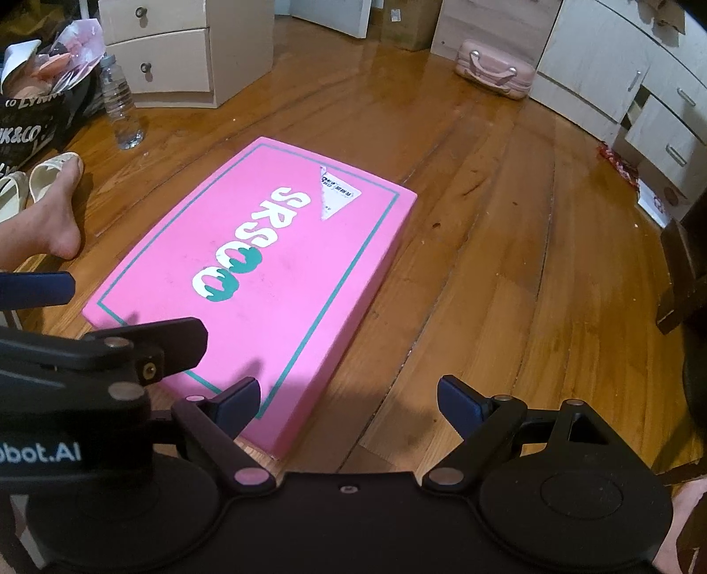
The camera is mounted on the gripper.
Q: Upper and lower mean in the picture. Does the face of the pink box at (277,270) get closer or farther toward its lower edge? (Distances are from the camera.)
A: Closer.
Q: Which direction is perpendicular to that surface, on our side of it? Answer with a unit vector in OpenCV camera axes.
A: (0.14, -0.55, -0.82)
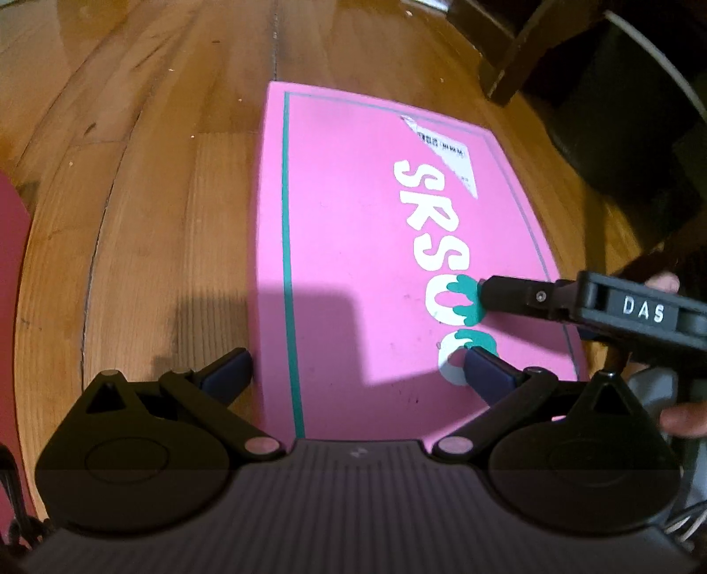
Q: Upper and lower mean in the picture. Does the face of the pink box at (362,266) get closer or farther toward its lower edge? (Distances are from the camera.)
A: Closer.
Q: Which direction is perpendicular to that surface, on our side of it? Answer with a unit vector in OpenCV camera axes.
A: (0.29, -0.39, -0.87)
